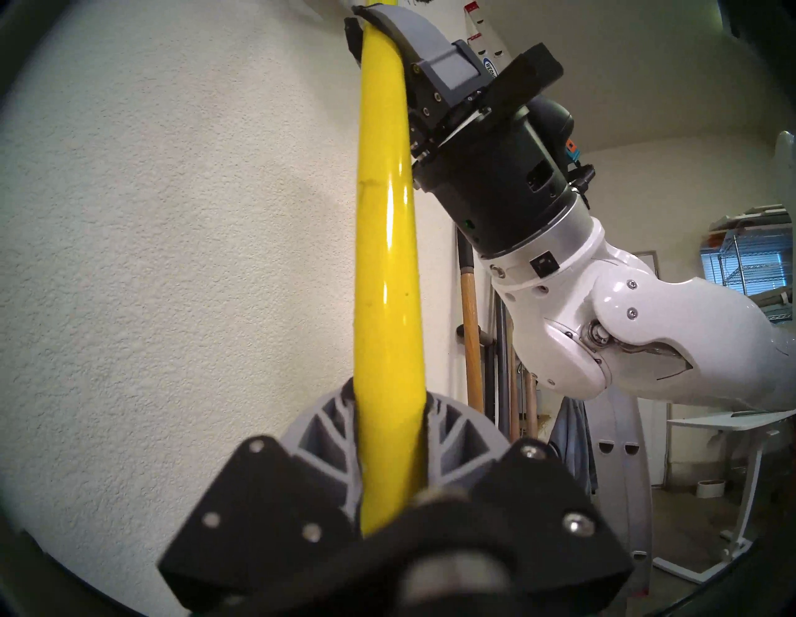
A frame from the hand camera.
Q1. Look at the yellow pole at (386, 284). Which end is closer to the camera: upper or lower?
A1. Lower

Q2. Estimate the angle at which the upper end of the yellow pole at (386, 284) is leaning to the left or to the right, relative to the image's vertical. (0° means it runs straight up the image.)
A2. 2 degrees left

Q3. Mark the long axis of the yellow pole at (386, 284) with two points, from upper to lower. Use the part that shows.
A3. (379, 23) and (396, 533)

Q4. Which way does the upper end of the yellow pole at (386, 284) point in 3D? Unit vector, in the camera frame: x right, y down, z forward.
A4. [-0.04, -0.98, 0.19]

